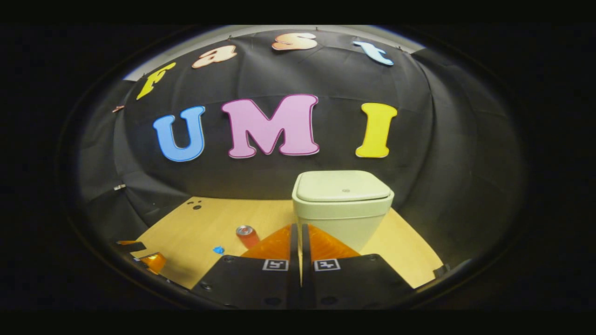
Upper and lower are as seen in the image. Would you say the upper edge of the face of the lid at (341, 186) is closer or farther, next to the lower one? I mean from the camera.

Farther

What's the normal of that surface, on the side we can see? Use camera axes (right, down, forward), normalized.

x=-0.05, y=-0.96, z=-0.28

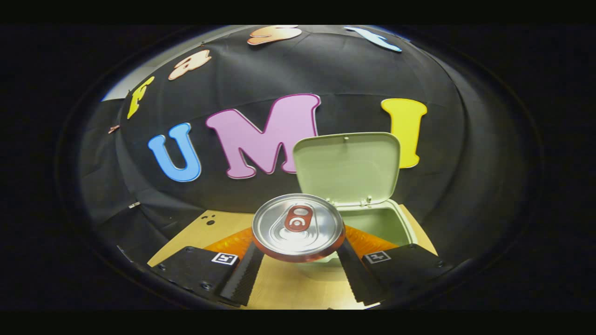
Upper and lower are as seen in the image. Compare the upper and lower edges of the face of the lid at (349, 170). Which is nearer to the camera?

Upper

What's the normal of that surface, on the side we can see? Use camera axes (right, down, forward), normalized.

x=-0.19, y=0.42, z=-0.89

